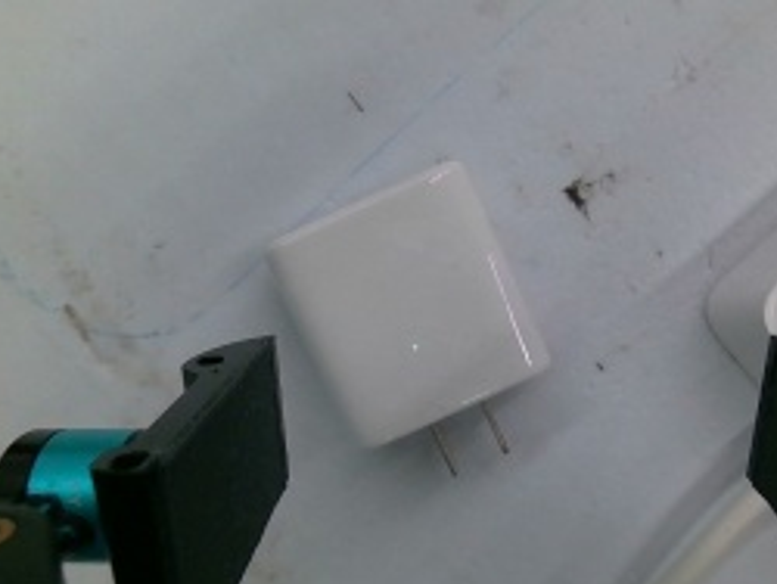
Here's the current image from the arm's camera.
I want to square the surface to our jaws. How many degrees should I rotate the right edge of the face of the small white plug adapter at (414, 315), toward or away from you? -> turn it toward me by 2°
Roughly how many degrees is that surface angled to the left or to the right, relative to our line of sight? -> to the left by 2°
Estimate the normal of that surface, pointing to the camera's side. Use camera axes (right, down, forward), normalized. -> x=-0.07, y=-0.01, z=-1.00
